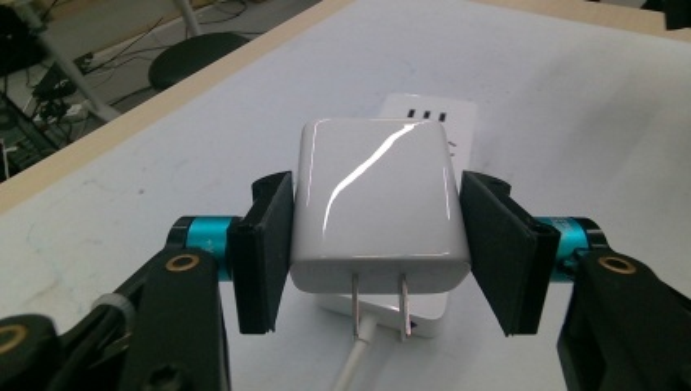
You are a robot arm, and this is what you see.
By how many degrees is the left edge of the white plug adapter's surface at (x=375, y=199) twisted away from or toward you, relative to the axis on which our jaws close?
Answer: away by 1 degree
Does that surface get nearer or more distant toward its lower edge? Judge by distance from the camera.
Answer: nearer
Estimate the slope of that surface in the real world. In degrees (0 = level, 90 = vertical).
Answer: 8 degrees
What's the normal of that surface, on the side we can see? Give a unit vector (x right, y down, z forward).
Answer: [-0.02, -0.57, -0.82]
